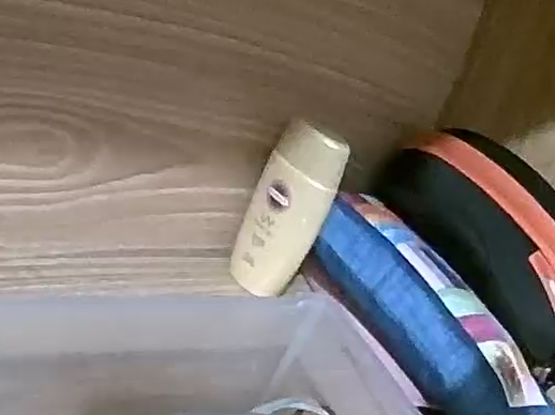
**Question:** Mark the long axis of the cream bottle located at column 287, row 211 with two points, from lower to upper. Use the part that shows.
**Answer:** column 252, row 292 and column 320, row 128

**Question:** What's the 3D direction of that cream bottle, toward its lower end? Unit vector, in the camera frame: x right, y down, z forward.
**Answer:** (-0.38, 0.86, 0.33)

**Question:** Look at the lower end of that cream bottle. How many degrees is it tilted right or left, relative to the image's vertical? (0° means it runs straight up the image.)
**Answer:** Left by 23°

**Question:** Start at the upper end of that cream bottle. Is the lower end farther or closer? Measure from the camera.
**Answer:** Farther

